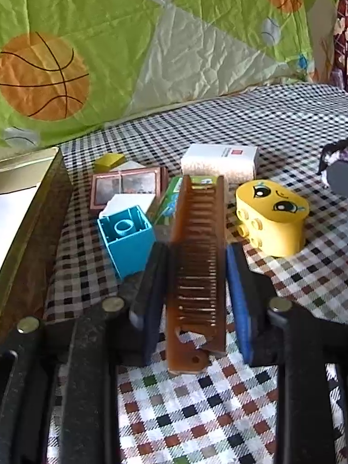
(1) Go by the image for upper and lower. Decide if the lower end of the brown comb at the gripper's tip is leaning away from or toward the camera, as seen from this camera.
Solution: Toward
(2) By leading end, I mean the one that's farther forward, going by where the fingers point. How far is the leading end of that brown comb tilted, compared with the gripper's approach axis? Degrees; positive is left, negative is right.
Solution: -1
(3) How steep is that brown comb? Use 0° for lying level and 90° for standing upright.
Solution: 18°
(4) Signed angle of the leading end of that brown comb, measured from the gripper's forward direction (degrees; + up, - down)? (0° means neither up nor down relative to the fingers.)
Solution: 33
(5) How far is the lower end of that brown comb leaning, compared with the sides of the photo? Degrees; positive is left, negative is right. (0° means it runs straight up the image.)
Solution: 0
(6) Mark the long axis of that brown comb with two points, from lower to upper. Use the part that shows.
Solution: (197, 373) and (197, 175)
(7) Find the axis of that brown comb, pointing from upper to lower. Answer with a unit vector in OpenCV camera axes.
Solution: [-0.05, 0.86, -0.52]
